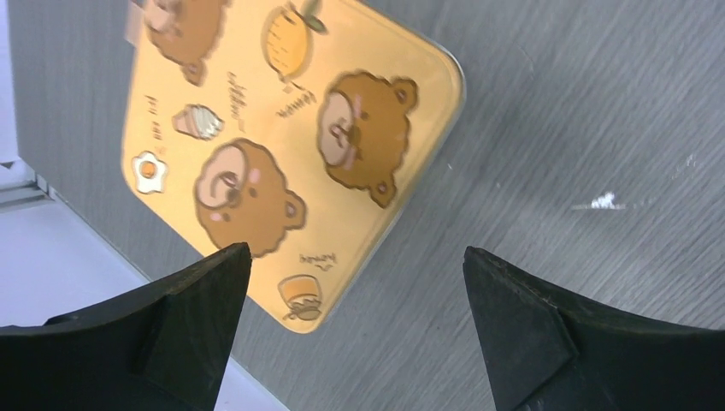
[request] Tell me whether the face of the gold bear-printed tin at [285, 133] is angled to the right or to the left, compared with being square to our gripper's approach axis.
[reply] Left.
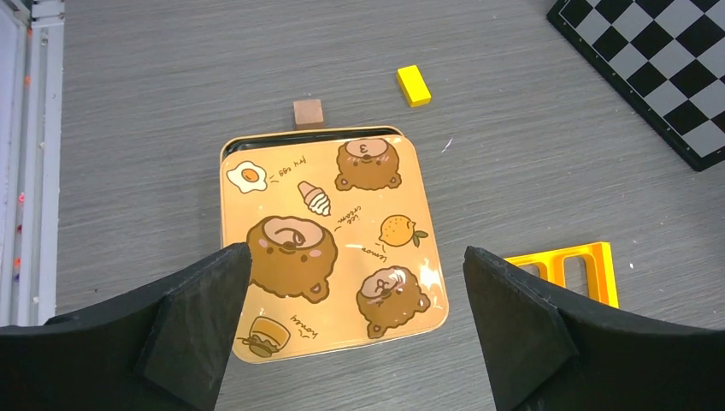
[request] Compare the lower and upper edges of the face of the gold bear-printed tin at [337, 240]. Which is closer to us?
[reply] Lower.
